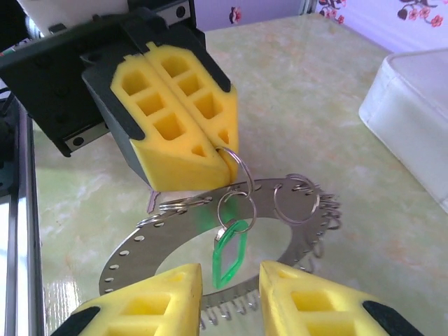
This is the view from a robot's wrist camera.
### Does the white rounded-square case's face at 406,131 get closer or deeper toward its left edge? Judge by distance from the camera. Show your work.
Normal (right, down, forward): x=-0.96, y=0.19, z=-0.21
Result: deeper

